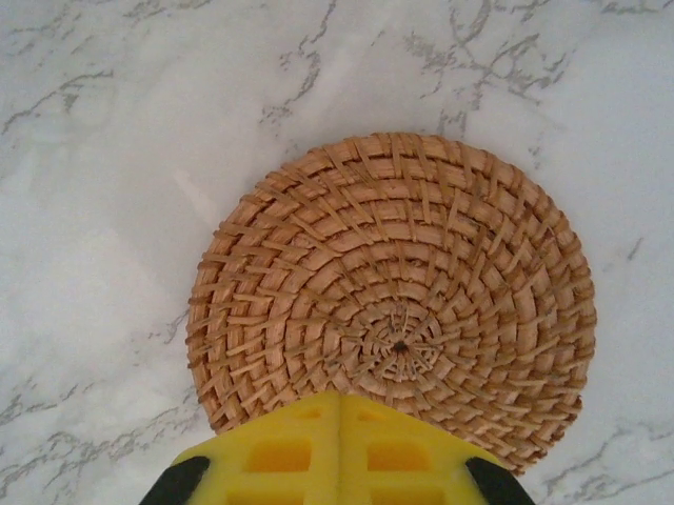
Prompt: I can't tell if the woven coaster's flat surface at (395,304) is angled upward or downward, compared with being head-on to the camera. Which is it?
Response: down

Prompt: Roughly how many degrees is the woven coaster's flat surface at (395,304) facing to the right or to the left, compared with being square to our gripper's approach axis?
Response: 1 degree right

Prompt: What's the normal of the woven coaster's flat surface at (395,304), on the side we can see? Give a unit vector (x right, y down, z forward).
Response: x=0.01, y=0.20, z=-0.98

